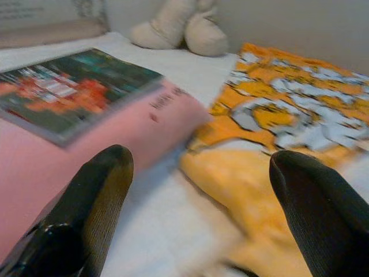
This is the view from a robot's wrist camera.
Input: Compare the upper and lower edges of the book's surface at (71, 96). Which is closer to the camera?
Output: lower
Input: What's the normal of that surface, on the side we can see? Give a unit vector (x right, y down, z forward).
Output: x=0.21, y=-0.76, z=-0.62
